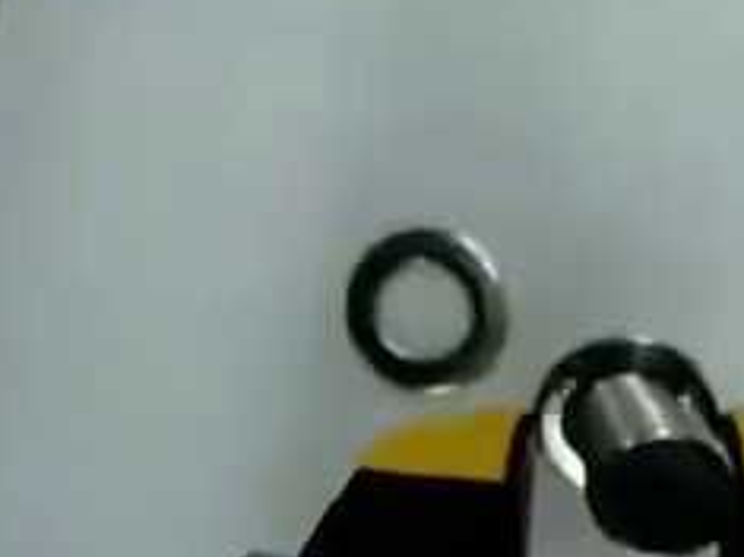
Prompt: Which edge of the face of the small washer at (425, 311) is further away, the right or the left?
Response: Left.

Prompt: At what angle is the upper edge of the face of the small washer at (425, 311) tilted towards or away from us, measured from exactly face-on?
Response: Towards by 3°.

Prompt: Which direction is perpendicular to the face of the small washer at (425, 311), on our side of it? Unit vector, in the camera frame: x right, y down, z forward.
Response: [-0.28, 0.00, -0.96]

